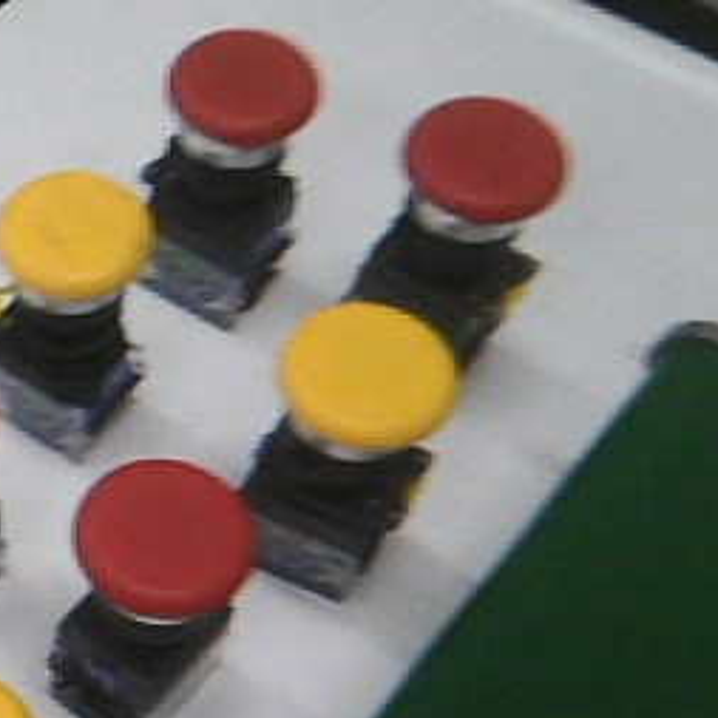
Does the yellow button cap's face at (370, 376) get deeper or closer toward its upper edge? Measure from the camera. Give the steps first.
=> Normal (right, down, forward): [0.20, -0.58, -0.79]
Result: deeper
